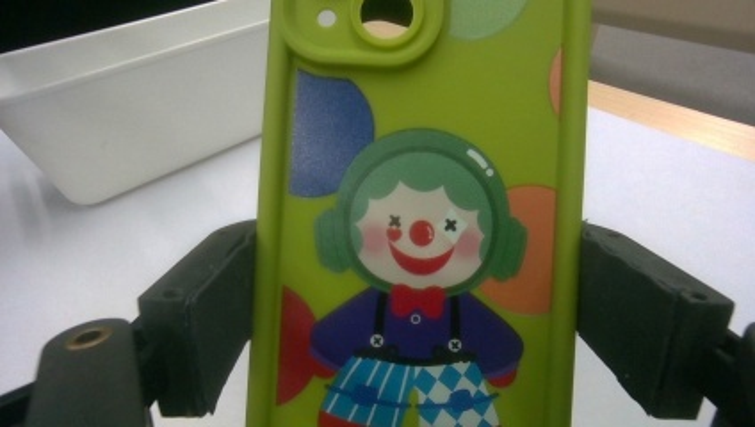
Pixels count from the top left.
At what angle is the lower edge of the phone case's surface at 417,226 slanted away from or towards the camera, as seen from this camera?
Away by 3 degrees.

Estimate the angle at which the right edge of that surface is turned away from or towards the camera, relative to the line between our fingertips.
Towards by 2 degrees.

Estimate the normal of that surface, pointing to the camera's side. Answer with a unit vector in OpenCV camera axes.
[-0.03, 0.02, -1.00]

